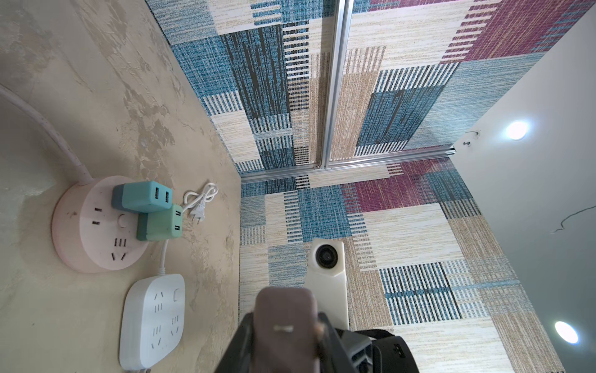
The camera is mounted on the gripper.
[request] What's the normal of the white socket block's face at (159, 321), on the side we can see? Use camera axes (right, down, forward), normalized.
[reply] x=0.99, y=-0.13, z=0.00
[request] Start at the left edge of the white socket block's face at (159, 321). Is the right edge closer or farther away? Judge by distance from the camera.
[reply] Farther away
